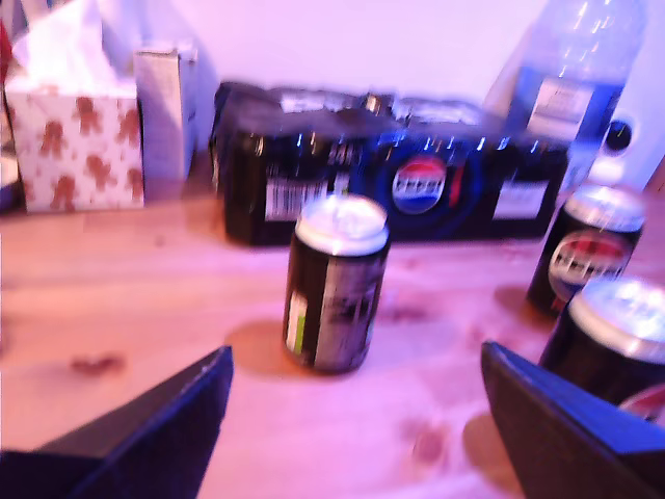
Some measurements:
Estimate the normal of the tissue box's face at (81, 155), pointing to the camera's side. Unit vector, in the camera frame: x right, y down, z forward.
(0.36, 0.47, -0.80)
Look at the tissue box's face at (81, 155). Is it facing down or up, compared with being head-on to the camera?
Down
